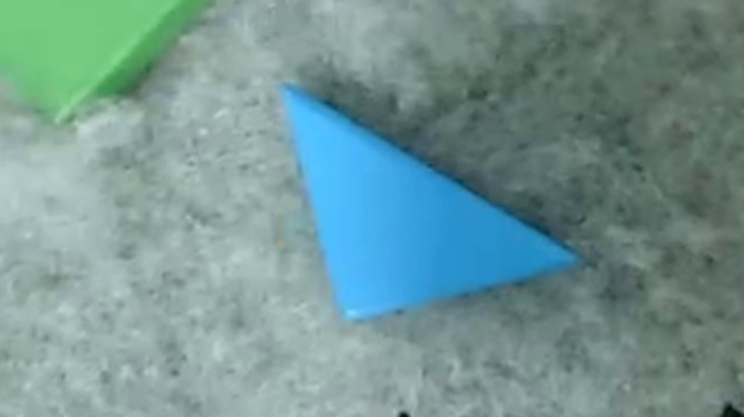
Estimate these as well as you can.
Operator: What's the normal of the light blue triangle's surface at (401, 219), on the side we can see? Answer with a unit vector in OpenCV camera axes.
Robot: [-0.12, 0.15, -0.98]
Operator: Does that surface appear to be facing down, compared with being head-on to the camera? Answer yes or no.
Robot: Yes
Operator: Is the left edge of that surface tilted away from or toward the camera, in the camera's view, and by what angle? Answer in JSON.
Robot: {"direction": "away", "degrees": 5}
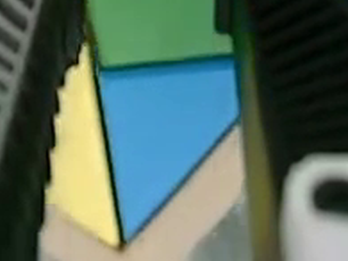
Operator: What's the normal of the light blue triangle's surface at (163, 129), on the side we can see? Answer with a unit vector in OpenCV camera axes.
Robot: [-0.04, 0.62, -0.78]
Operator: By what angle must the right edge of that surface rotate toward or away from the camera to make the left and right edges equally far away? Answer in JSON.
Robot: {"turn": "away", "degrees": 4}
